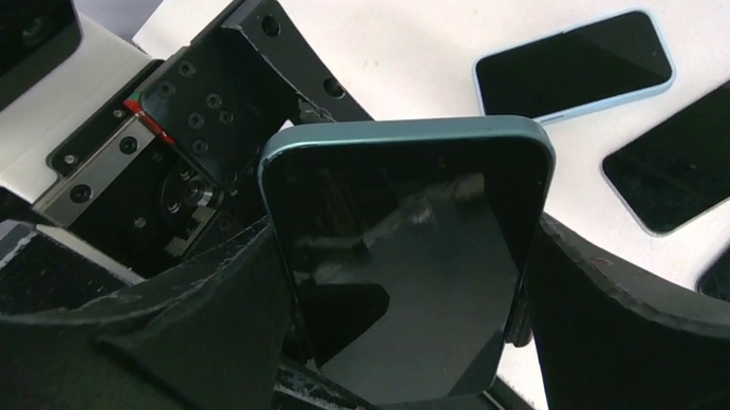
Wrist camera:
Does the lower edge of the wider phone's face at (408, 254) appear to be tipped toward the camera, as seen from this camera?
no
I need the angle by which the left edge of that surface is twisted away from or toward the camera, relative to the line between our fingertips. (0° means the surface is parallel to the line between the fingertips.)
toward the camera by 3°
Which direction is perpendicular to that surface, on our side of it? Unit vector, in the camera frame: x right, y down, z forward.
x=-0.04, y=0.60, z=-0.80
